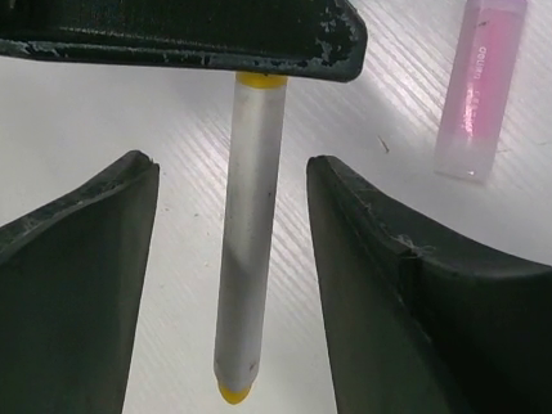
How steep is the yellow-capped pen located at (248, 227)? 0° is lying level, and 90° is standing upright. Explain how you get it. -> Ends: lower (234, 404); upper (260, 73)
Axis, upper to lower (right, down, forward): [-0.09, 0.88, 0.46]
Up: [-0.28, 0.10, -0.96]
Result: 19 degrees
